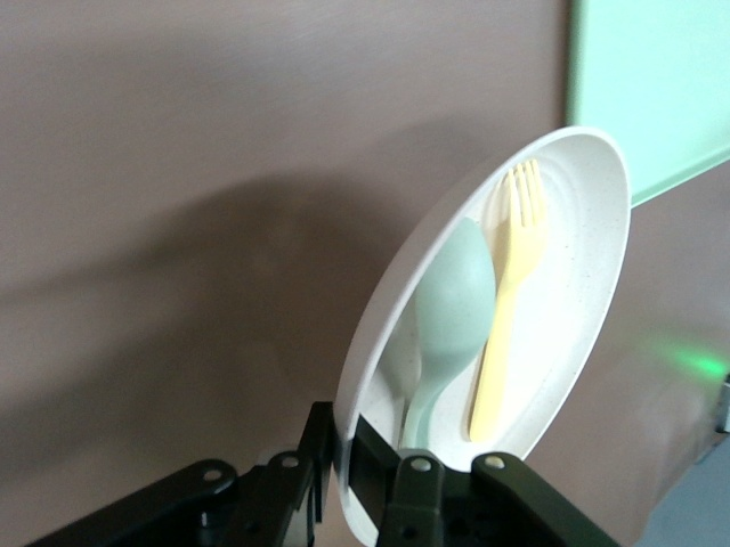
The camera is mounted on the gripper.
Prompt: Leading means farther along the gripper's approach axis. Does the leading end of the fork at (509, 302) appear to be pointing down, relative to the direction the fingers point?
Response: Yes.

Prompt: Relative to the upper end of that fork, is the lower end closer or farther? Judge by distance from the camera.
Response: Farther.

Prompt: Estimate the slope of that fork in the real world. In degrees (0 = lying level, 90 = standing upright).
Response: 6°.

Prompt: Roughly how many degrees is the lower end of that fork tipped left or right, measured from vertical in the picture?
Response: Left by 13°.

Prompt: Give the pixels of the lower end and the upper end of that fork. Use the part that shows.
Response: (477, 442) and (540, 160)

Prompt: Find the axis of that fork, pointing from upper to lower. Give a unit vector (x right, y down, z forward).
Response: (-0.06, 0.91, 0.41)

